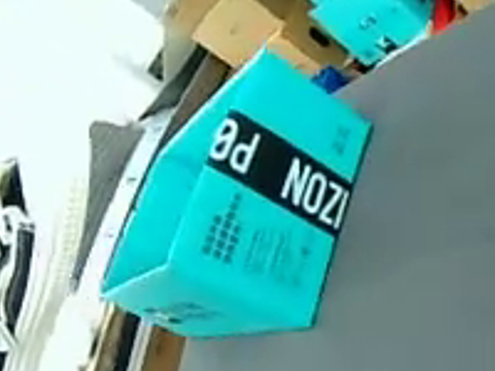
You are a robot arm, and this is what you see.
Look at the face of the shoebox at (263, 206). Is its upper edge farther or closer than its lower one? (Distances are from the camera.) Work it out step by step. Normal (right, down, forward): [0.44, -0.23, -0.87]
Result: Farther
